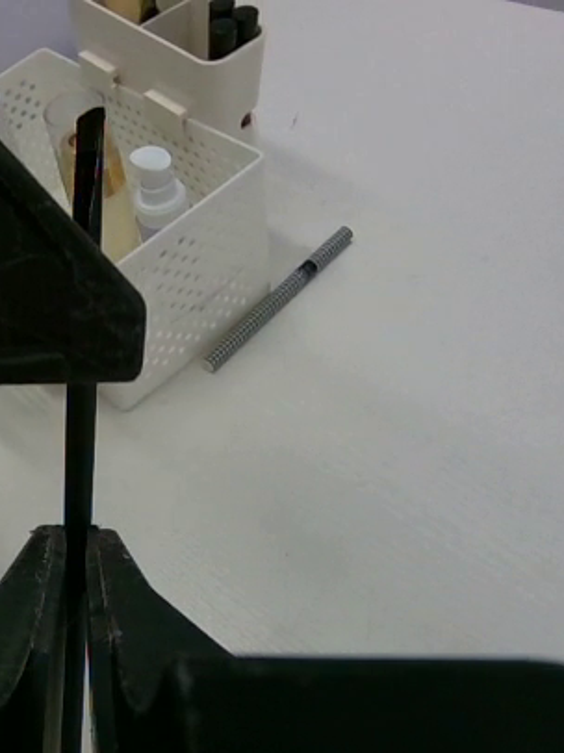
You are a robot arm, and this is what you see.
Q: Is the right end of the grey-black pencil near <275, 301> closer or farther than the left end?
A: farther
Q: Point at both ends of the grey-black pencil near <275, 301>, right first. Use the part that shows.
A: <350, 230> and <206, 367>
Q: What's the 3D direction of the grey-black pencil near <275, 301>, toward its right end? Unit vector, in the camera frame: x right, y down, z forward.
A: (0.62, -0.63, 0.46)
